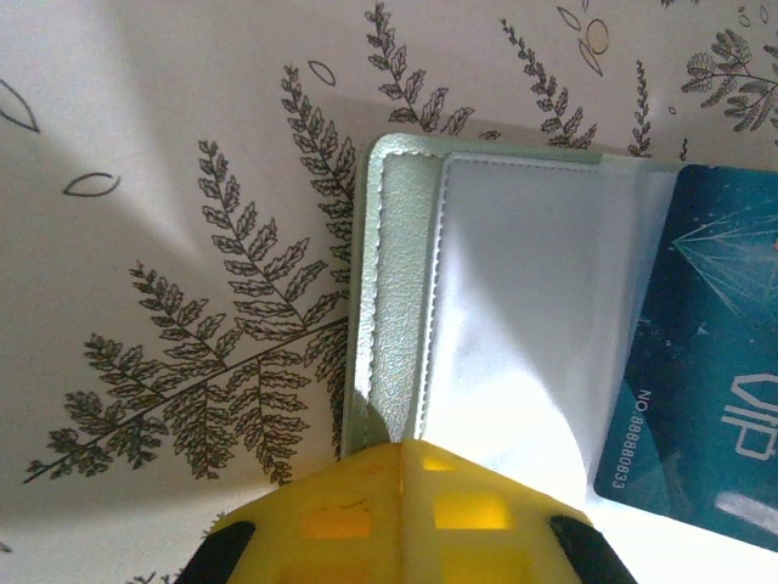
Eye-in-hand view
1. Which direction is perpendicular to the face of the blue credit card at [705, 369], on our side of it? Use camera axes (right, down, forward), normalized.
(-0.50, 0.01, -0.87)
